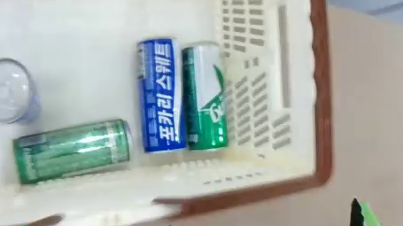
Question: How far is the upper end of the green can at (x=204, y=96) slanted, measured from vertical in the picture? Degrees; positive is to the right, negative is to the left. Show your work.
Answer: Ends: upper (x=201, y=42); lower (x=208, y=149)
Result: -4

